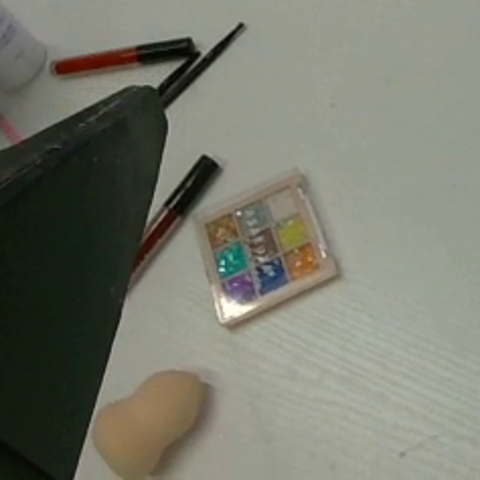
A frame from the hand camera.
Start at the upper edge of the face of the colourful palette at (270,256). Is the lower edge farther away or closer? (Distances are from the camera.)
Closer.
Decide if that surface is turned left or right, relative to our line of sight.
Left.
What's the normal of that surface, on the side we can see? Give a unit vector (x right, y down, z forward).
(-0.33, -0.32, -0.89)
